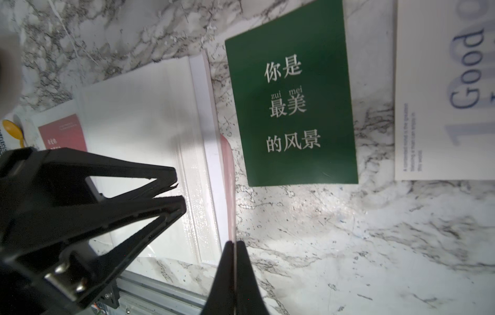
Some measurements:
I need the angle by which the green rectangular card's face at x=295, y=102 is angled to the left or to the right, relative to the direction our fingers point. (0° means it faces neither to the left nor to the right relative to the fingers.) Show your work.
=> Normal (right, down, forward): x=-0.34, y=0.21, z=-0.91
Fingers: x=-0.05, y=-0.47, z=0.88
Result: 24 degrees left.
